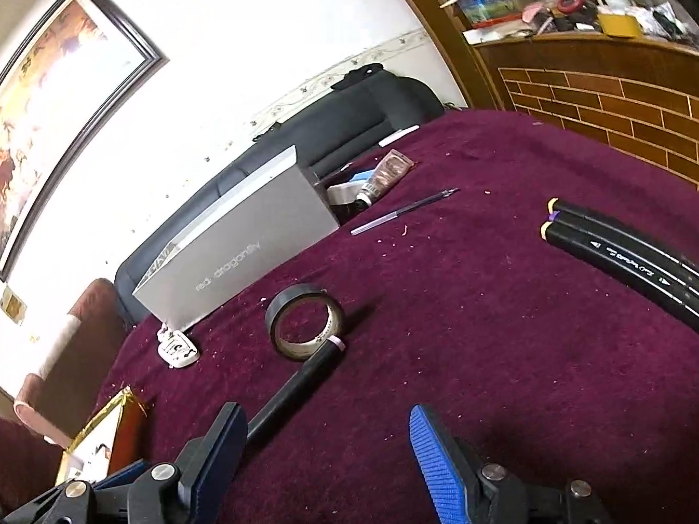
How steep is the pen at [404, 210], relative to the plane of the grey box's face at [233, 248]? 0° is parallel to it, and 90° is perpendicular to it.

15°

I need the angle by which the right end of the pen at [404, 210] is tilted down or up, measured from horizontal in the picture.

up by 23°

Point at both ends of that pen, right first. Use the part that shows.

[458, 188] and [351, 234]

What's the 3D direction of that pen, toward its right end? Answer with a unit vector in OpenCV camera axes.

(0.86, -0.38, -0.34)

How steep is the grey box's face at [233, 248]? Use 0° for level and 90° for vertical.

89°

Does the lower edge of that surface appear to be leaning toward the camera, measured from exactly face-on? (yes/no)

no

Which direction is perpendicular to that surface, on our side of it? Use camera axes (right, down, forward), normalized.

(0.17, 0.47, -0.87)

